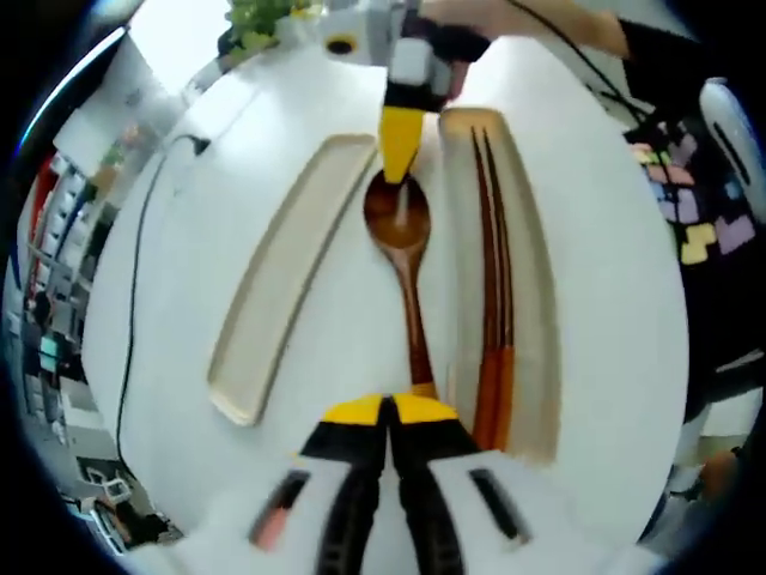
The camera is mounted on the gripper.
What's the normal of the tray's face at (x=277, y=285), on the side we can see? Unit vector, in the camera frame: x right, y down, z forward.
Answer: (-0.22, -0.33, -0.92)
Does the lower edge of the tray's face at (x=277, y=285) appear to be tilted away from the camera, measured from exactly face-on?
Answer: Nope
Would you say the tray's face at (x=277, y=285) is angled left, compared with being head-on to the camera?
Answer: Yep
